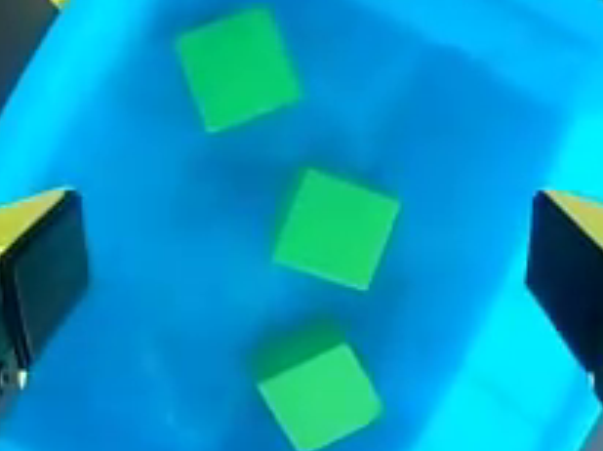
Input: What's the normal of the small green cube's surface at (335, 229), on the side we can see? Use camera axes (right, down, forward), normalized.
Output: (0.13, 0.13, -0.98)
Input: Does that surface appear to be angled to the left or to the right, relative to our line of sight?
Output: right
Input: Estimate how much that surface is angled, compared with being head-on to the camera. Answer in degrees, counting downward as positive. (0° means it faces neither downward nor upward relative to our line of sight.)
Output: 8
